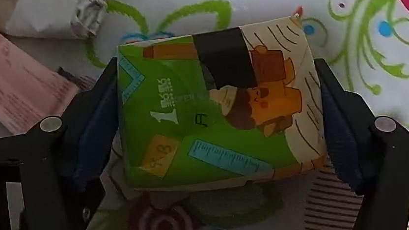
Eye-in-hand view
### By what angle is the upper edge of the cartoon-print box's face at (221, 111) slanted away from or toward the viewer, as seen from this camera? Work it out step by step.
Normal (right, down, forward): x=0.01, y=-0.13, z=-0.99
Result: 8° away from the viewer

